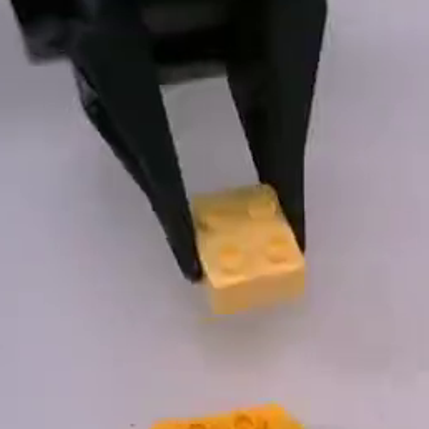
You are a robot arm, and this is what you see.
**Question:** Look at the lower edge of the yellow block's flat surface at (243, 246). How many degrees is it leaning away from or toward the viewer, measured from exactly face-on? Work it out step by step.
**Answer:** Normal (right, down, forward): [-0.01, -0.66, -0.75]
Result: 38° toward

